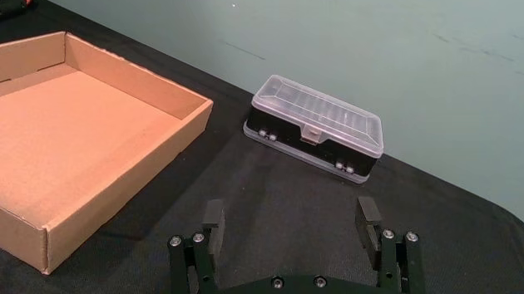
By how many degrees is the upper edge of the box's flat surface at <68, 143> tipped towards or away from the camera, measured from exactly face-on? 50° away from the camera
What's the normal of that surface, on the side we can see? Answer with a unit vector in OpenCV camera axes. [0.31, -0.76, -0.57]
